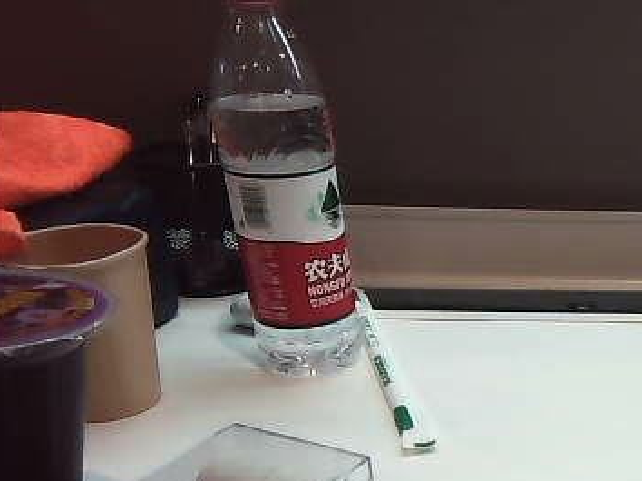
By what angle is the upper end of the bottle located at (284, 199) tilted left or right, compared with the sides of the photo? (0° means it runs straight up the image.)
left by 10°
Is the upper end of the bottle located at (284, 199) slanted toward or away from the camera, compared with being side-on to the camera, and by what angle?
toward by 12°
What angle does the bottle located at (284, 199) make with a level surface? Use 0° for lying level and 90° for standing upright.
88°
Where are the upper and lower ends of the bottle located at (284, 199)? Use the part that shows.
(249, 0) and (315, 373)
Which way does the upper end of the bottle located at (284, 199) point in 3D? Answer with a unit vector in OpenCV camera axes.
x=-0.11, y=-0.96, z=-0.25
